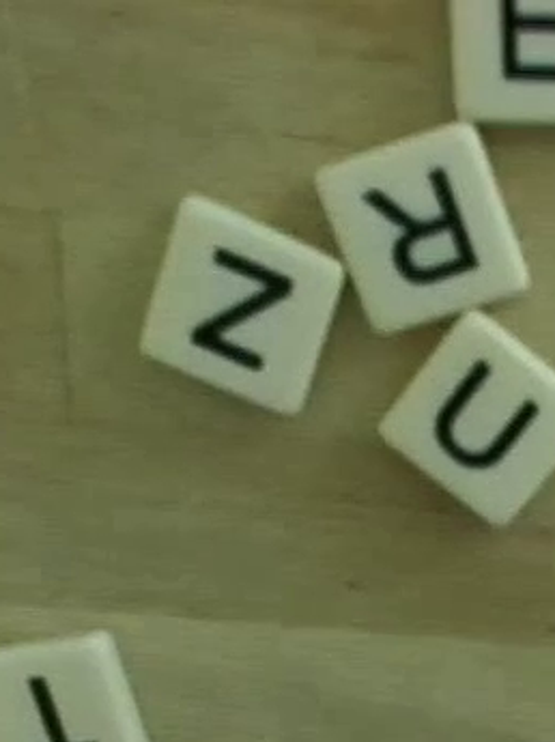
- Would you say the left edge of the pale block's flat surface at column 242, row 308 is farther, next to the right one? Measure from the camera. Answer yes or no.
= Yes
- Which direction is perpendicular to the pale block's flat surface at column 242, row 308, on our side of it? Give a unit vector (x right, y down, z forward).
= x=-0.23, y=0.16, z=-0.96
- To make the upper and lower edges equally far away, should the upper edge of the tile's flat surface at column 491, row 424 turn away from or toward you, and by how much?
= Turn it 10 deg away from me
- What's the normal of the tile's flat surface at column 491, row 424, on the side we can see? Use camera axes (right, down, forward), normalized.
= x=-0.23, y=0.16, z=-0.96
